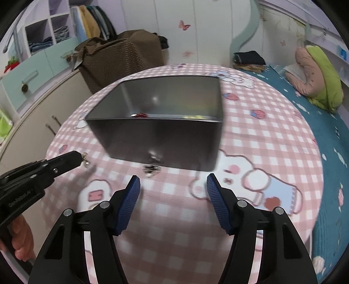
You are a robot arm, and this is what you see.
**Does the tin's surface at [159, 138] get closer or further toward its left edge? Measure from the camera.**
further

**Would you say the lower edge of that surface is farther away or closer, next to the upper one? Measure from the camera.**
farther away

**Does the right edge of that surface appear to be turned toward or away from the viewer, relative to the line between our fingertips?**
toward the viewer

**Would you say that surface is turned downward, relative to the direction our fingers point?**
yes

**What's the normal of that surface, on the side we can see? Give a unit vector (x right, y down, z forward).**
x=-0.21, y=0.73, z=-0.65

